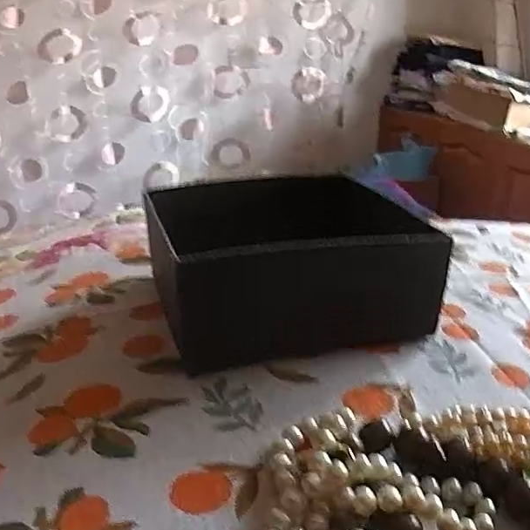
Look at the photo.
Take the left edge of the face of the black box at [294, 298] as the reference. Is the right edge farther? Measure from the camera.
yes
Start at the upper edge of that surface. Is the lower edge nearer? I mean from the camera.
no
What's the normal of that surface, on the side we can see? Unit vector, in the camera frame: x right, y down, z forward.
[0.28, 0.38, -0.88]
